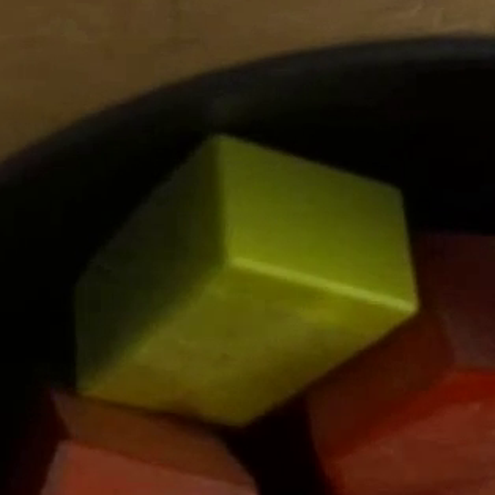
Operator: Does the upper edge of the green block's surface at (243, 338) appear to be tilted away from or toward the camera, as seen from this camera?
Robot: toward the camera
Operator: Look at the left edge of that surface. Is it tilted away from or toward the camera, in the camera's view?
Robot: toward the camera
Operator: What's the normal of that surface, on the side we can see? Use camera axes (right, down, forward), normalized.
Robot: x=0.13, y=0.79, z=-0.60
